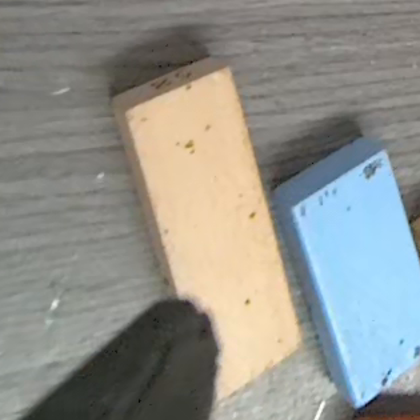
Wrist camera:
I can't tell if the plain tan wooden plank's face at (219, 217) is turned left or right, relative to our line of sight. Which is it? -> right
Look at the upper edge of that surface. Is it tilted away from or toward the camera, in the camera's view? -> toward the camera
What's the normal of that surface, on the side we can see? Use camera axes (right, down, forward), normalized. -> (0.31, 0.30, -0.90)
